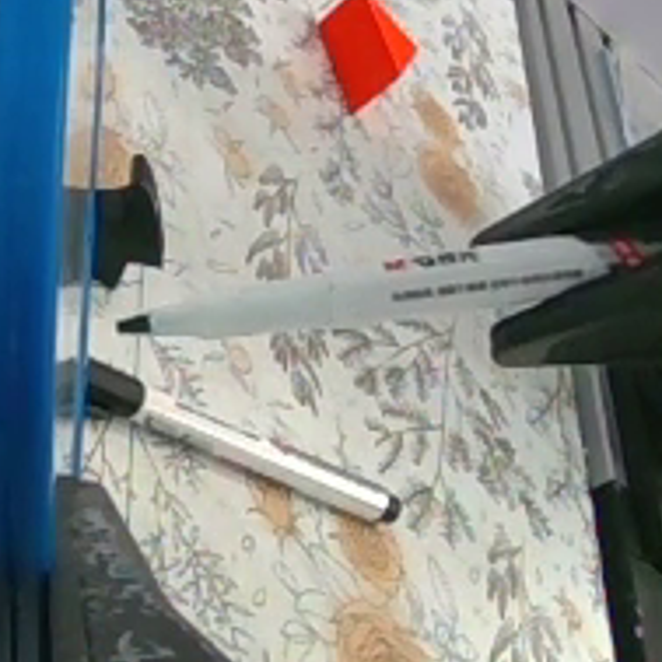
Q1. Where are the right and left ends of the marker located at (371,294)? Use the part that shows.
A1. (643,256) and (117,330)

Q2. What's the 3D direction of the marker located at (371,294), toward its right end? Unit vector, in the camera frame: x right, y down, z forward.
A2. (0.98, -0.14, 0.17)

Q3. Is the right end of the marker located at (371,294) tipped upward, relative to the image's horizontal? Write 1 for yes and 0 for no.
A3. 1

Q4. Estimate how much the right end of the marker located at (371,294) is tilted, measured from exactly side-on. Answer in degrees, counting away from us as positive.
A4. 12

